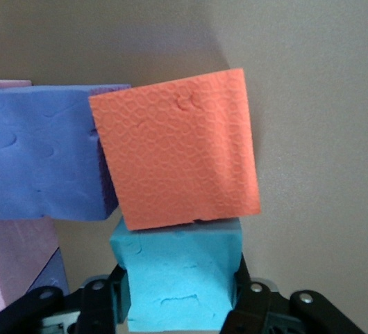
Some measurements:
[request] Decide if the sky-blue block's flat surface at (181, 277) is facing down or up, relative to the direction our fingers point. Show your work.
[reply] Normal (right, down, forward): [-0.04, 0.36, -0.93]
Fingers: [0.07, -0.08, 0.99]
Result: Down
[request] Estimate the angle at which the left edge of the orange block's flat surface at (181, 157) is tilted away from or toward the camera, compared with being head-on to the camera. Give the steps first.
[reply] Normal (right, down, forward): [-0.12, 0.29, -0.95]
Result: Away from the camera by 8°
